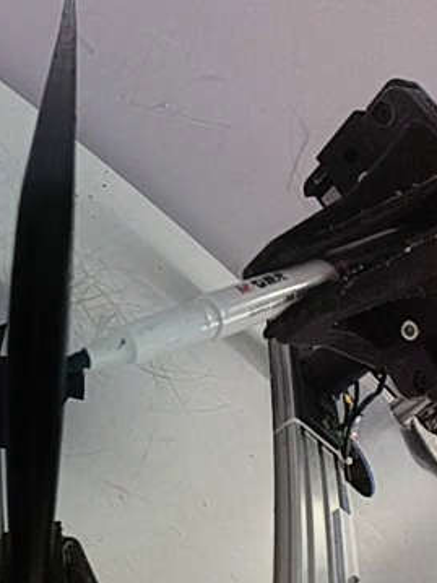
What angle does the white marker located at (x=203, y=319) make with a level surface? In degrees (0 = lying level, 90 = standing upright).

29 deg.

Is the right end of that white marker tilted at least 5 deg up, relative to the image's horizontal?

Yes.

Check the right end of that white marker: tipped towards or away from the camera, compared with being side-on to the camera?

Away.

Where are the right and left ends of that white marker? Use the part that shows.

(x=335, y=268) and (x=70, y=365)

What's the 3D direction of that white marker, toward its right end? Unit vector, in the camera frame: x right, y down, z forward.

x=0.76, y=-0.26, z=0.60

